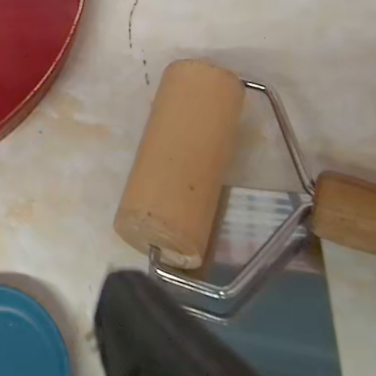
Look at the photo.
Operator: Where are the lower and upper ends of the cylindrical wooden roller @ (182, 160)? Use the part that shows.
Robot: (157, 261) and (206, 62)
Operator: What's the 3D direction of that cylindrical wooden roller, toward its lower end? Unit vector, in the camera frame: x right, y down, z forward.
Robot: (-0.26, 0.88, -0.39)
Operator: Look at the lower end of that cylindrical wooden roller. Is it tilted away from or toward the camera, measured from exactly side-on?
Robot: toward
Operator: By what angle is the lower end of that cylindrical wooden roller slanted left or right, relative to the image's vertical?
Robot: left by 14 degrees
